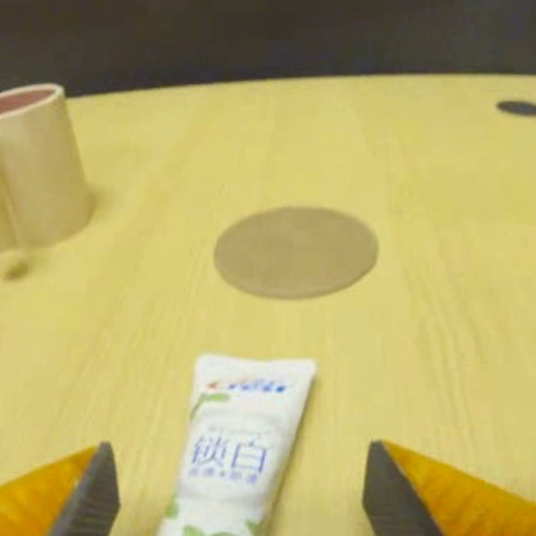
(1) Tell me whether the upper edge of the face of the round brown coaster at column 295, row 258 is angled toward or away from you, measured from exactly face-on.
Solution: away
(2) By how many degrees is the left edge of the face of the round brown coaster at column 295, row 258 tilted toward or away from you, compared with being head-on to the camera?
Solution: away by 5°
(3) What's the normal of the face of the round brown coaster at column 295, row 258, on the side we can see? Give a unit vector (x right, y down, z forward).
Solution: [-0.08, -0.79, -0.61]
